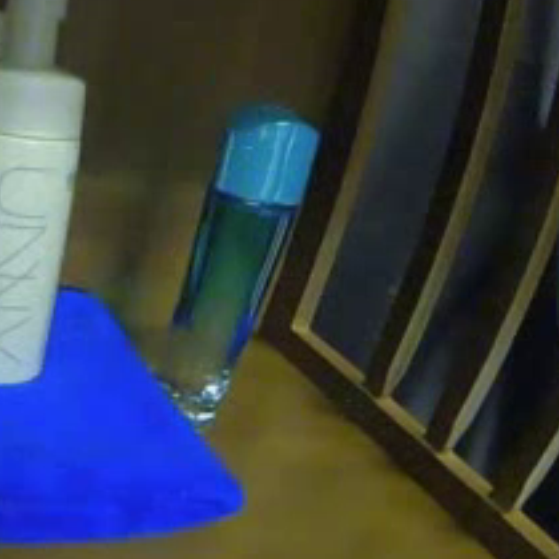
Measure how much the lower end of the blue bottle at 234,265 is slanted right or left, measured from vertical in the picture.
left by 18°
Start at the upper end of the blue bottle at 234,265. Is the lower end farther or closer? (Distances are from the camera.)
farther
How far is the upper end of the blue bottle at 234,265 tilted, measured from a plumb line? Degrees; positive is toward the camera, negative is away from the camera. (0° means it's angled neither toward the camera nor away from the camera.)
5
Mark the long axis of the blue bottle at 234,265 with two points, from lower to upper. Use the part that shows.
177,421 and 278,107
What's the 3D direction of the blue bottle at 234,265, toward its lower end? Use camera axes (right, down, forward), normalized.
x=-0.27, y=0.87, z=0.41
